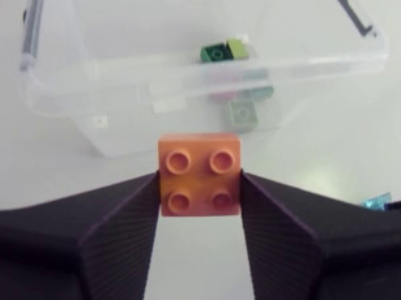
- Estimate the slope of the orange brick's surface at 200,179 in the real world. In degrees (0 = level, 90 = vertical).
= 31°
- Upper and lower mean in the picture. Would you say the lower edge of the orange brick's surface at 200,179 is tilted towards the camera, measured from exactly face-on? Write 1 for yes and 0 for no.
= 0
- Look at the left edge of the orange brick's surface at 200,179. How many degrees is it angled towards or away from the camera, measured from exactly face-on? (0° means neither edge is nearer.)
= 1° towards the camera
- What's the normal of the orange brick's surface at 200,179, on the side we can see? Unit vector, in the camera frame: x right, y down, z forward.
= (0.02, 0.16, -0.99)
